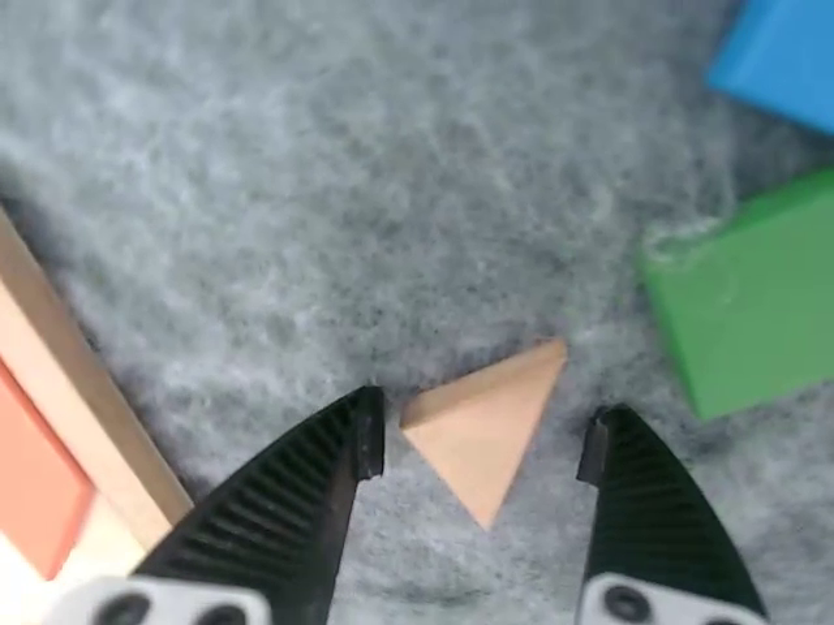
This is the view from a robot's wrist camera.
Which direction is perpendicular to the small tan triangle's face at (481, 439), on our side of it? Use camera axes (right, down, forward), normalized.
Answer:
[-0.01, 0.50, -0.87]
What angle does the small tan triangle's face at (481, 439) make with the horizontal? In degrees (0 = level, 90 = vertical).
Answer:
2°
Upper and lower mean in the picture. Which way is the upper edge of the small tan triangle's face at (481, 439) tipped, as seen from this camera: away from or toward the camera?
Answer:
toward
